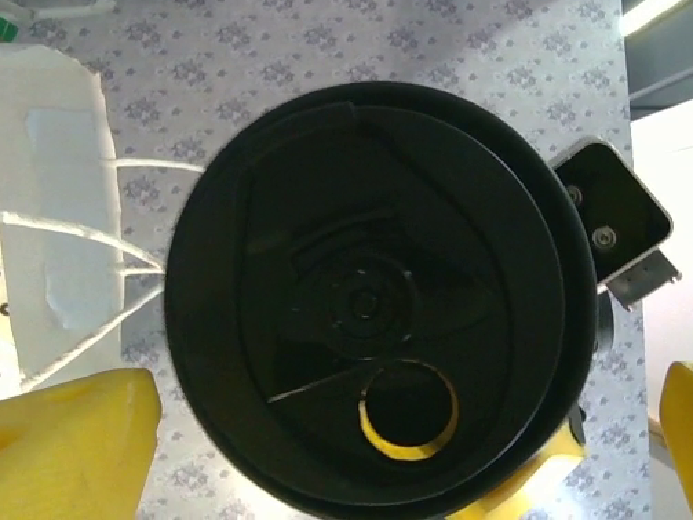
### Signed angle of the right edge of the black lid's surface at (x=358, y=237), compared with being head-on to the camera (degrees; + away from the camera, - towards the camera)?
-7

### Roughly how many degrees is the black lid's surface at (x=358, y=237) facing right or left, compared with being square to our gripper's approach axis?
2° left

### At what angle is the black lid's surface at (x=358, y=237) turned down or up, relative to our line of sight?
5° down

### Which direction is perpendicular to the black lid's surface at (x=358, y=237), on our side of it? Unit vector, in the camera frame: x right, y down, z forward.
[-0.14, 0.13, -0.98]

